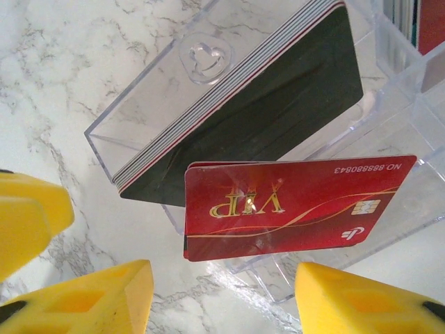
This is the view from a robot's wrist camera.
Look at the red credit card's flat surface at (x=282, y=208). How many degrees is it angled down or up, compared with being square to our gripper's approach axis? Down by 14°.
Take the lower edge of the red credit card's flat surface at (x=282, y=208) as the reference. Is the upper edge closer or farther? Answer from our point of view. Closer.
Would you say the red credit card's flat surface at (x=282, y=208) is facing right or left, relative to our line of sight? Right.
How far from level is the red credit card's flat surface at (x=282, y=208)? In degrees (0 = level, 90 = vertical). 53°.
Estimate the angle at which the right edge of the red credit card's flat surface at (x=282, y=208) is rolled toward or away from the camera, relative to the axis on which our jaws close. Away from the camera by 10°.
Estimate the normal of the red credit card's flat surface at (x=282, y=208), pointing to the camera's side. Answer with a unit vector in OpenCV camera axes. [0.17, 0.61, -0.77]
